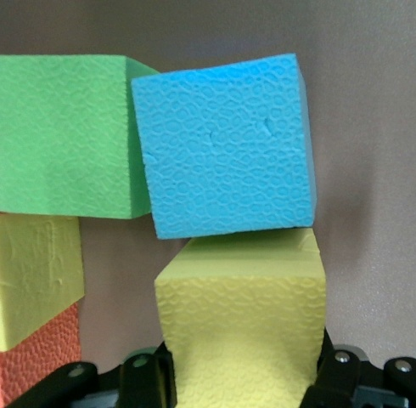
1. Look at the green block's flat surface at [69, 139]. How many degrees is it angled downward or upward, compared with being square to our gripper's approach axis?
downward by 3 deg
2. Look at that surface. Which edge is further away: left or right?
the left edge
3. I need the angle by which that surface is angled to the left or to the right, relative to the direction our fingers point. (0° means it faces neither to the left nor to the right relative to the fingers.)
to the left by 7 deg
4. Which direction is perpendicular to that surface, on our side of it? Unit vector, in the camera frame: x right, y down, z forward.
[-0.30, 0.16, -0.94]
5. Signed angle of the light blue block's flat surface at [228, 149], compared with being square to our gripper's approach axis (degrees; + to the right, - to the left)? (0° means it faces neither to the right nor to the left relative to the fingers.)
-8
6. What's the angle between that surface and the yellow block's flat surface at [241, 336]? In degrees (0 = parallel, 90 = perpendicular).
6 deg
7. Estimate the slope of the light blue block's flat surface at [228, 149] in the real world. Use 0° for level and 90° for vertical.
0 deg
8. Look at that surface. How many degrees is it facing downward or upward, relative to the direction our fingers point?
downward by 2 deg
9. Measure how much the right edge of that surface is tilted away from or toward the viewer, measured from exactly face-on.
toward the viewer by 15 deg
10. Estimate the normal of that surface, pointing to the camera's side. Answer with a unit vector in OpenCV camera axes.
[-0.32, 0.15, -0.94]
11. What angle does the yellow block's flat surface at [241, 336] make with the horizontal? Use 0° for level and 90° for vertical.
7 deg
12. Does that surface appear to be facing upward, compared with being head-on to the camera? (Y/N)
N
